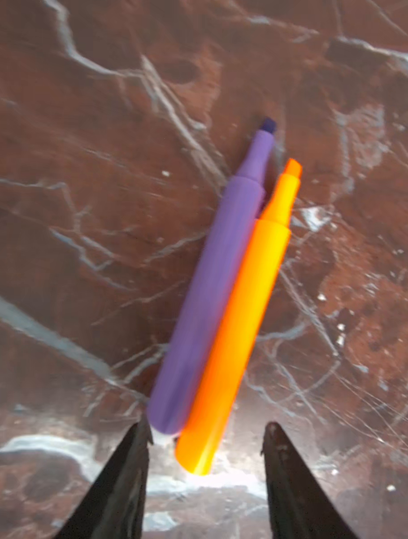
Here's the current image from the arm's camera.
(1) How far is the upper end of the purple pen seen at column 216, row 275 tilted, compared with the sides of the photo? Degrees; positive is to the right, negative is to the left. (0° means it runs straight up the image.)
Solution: 19
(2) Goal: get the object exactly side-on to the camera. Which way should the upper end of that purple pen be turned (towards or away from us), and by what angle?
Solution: turn it towards us by 2°
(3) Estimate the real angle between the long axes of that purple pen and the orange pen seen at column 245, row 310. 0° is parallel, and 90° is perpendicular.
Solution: 1°
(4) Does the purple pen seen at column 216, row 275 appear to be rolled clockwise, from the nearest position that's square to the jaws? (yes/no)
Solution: yes
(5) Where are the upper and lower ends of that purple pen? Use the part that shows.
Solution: column 270, row 119 and column 161, row 433
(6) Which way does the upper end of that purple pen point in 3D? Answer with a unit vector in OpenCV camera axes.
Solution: x=0.35, y=-0.94, z=0.03
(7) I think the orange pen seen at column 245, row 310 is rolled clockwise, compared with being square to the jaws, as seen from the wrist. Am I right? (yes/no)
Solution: yes
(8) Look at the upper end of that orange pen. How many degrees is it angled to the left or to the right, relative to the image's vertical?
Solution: right by 19°
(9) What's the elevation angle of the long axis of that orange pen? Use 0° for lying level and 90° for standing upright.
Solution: 2°
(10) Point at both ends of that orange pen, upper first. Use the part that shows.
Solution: column 296, row 160 and column 189, row 471
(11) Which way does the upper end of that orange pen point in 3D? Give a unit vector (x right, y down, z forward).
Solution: x=0.35, y=-0.94, z=0.04
